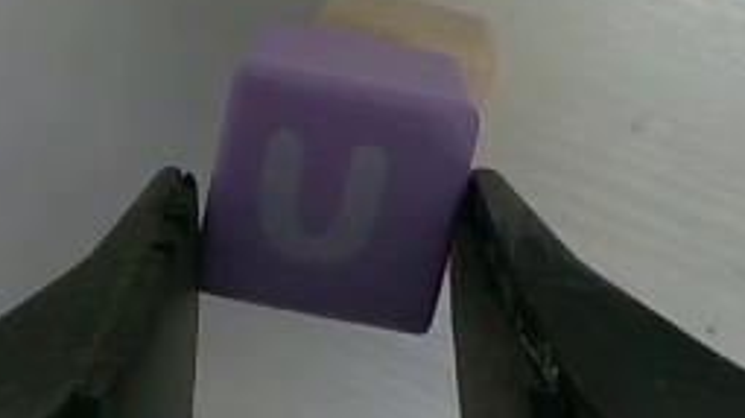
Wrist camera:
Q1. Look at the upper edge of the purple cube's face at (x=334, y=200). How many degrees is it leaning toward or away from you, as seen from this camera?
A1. Toward me by 21 degrees.

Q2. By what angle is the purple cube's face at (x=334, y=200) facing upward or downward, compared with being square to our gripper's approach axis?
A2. Upward by 36 degrees.

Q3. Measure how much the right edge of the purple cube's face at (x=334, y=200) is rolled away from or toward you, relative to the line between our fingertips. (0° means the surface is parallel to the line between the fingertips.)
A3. Toward me by 2 degrees.

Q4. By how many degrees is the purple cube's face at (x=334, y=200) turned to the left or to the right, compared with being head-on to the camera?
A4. To the left by 2 degrees.

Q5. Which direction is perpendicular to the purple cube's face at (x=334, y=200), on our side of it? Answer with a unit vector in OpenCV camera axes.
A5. x=0.00, y=0.36, z=-0.93

